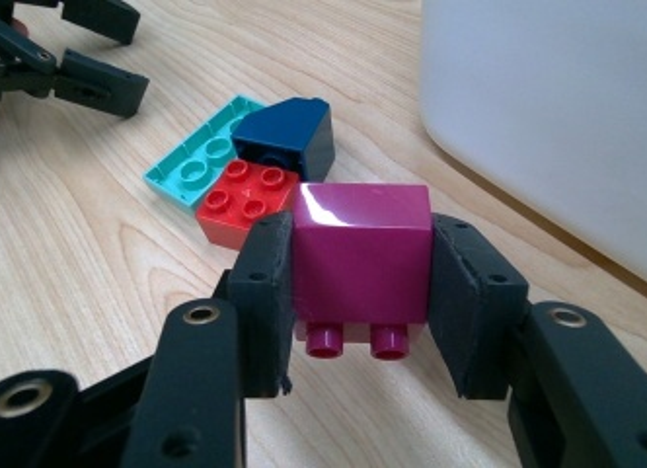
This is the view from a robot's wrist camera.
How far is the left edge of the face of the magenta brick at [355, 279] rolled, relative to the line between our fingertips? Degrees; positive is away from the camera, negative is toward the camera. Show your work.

Normal (right, down, forward): x=-0.03, y=0.26, z=-0.96
Line between the fingertips: x=1.00, y=0.01, z=0.00
Result: 2

